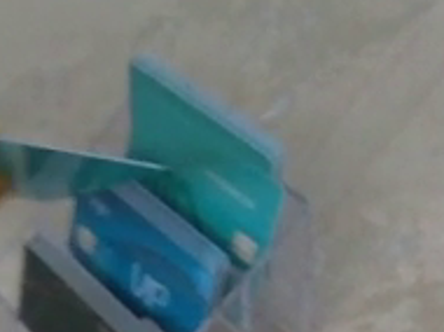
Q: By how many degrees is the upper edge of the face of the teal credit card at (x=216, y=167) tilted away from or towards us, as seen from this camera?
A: Towards by 3 degrees.
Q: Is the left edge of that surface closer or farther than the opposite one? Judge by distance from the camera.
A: Farther.
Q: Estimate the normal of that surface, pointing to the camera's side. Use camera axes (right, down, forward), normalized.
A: (-0.74, 0.04, -0.67)
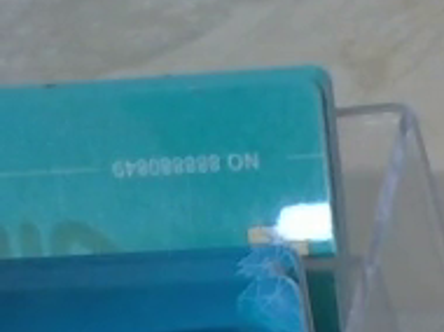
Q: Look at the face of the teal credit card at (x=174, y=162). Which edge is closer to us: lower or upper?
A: Lower.
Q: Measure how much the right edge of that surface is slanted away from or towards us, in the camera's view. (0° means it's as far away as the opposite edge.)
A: Towards by 37 degrees.
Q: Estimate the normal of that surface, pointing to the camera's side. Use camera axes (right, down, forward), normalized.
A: (-0.56, -0.19, -0.81)
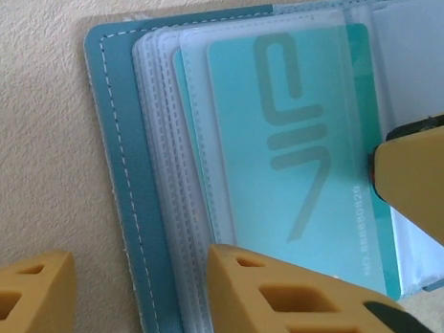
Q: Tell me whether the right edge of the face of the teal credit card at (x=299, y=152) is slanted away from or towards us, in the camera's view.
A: Away.
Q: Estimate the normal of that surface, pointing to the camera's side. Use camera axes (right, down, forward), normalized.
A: (0.50, 0.13, -0.85)
